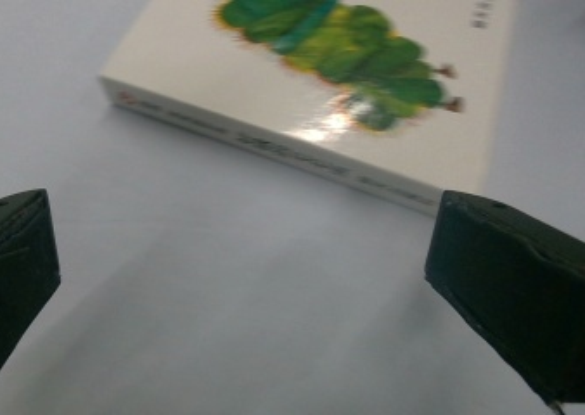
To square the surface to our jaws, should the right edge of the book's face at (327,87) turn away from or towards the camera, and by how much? Turn it away from the camera by 2 degrees
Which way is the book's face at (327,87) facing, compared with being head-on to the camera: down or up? Up
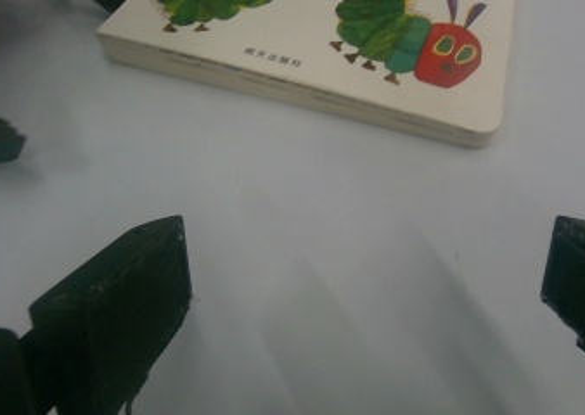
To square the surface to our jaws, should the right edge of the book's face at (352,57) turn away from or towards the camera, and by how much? Turn it towards the camera by 2 degrees
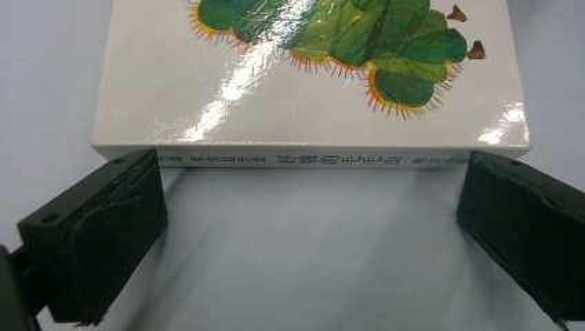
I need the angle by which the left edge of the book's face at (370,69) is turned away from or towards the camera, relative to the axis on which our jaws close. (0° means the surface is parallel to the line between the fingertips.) Towards by 1 degree
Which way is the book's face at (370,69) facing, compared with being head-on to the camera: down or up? Up
